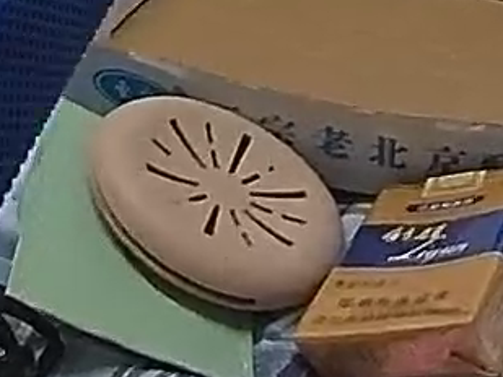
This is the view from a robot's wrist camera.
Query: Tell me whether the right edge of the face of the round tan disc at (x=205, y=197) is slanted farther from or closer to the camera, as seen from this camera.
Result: farther
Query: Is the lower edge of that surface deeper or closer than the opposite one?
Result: closer
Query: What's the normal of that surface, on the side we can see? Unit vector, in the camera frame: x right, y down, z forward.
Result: [0.39, -0.66, -0.64]
